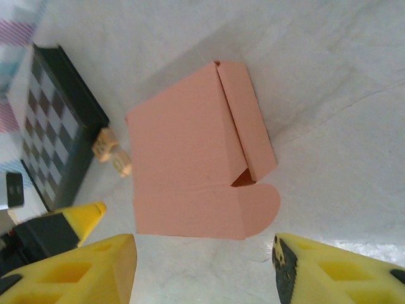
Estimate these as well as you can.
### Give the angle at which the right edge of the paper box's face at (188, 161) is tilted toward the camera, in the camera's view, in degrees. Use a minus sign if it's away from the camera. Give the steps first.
Normal (right, down, forward): x=-0.69, y=-0.04, z=-0.73
Result: 46

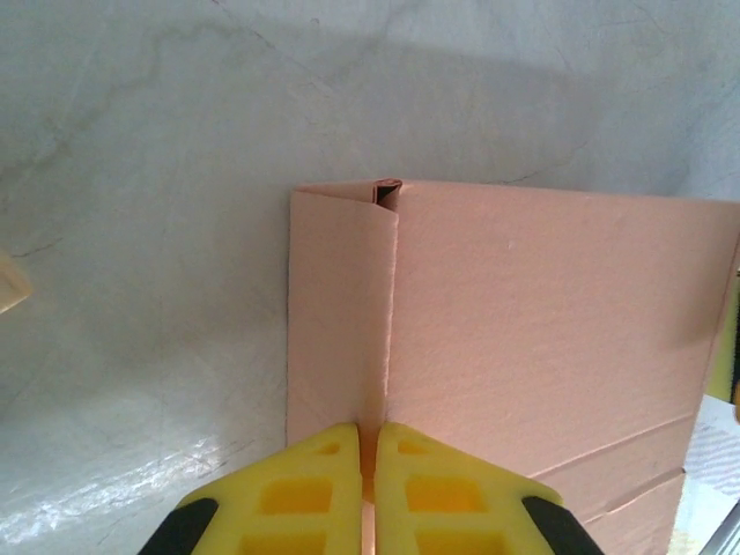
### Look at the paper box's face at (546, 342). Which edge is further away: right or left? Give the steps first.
Normal (right, down, forward): x=0.54, y=0.23, z=-0.81
Result: right

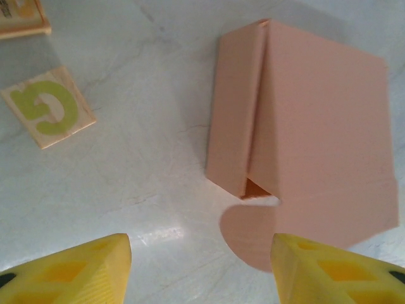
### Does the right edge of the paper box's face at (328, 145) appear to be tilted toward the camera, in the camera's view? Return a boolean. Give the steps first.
Normal (right, down, forward): x=0.52, y=-0.04, z=-0.85
Result: false

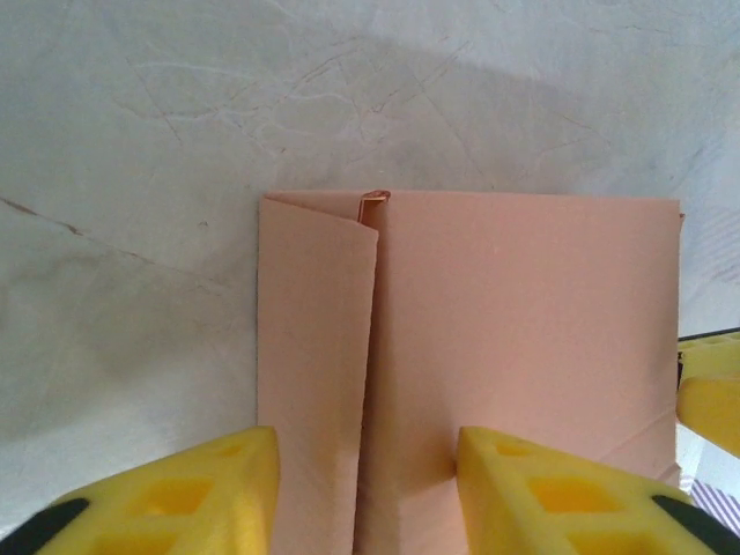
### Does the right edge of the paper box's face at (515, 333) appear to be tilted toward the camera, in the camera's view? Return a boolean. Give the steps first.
Normal (right, down, forward): x=0.62, y=0.06, z=-0.78
Result: false

